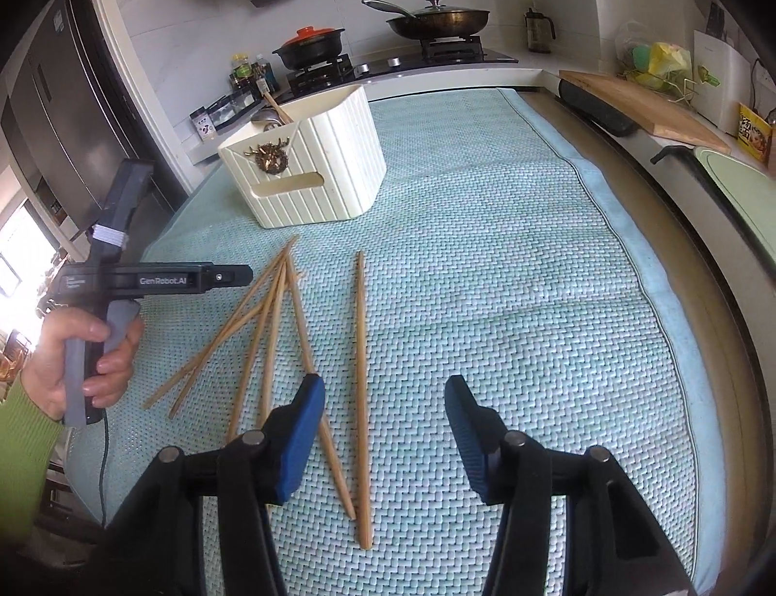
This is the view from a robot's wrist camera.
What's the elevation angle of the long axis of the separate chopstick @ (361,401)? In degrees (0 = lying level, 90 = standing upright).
0°.
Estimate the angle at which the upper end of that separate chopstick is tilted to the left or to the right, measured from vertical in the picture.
To the left by 1°.
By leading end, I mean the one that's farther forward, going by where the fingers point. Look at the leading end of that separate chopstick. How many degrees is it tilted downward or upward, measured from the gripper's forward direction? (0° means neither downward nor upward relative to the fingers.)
Upward by 37°.
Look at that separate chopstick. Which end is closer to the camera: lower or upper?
The lower end.
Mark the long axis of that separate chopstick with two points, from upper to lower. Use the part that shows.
(361,251) and (366,549)
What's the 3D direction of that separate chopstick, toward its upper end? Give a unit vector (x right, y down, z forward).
x=-0.05, y=-0.78, z=0.62
